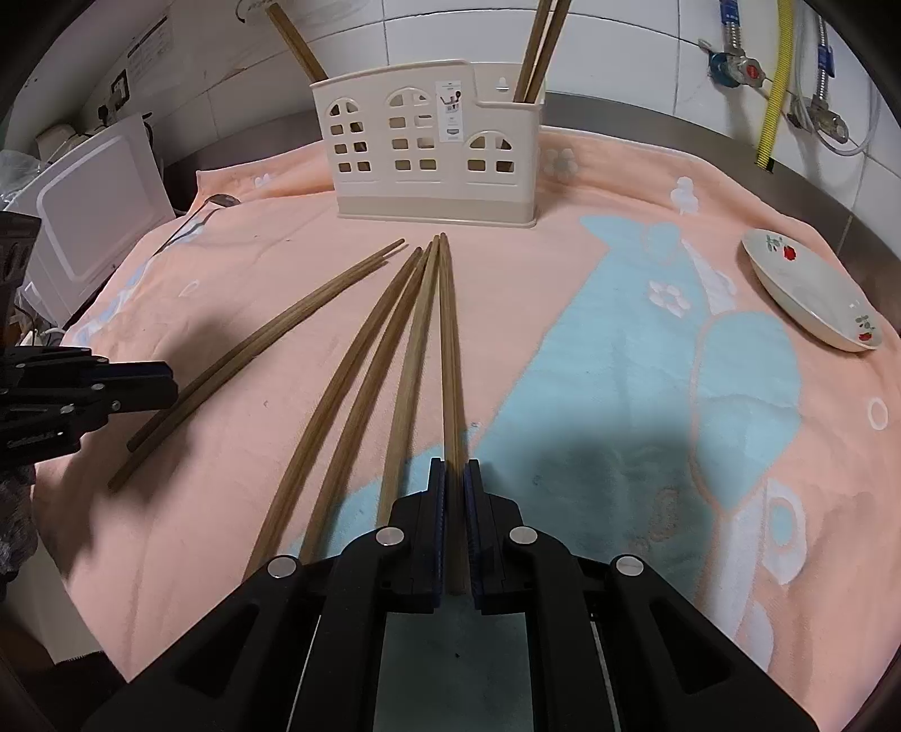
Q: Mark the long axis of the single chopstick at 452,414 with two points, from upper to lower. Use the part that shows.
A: 444,234 and 460,594
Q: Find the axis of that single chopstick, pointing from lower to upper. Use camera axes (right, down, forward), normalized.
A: x=-0.03, y=-0.73, z=0.68
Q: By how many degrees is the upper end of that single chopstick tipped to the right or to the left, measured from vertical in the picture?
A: 3° left
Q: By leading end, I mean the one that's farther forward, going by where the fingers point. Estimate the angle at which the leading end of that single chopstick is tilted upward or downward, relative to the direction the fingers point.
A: 35° up
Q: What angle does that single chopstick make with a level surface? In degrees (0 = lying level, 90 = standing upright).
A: 0°
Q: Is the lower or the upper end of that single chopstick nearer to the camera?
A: Lower
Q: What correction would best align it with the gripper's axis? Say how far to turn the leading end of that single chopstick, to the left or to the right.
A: Turn it 2° right
